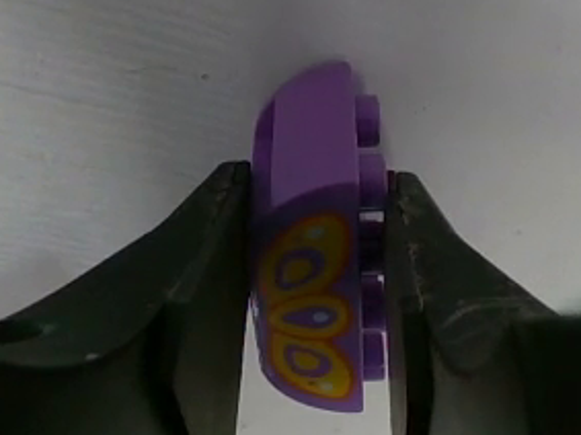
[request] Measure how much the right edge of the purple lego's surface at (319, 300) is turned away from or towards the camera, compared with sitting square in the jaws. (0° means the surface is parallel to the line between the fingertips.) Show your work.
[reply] Normal (right, down, forward): [-0.06, 0.59, -0.80]
Line between the fingertips: [1.00, 0.01, -0.08]
Result: away from the camera by 1°
